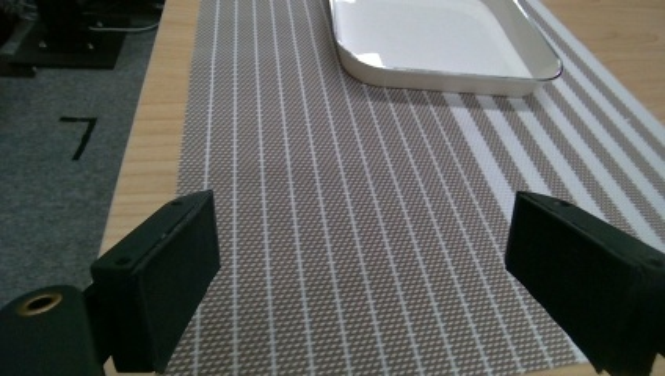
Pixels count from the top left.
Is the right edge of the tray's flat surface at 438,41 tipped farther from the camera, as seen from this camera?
Yes.

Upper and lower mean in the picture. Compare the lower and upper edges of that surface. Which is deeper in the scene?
Upper.

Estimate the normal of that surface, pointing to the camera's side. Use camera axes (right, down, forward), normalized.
[0.13, -0.57, -0.81]

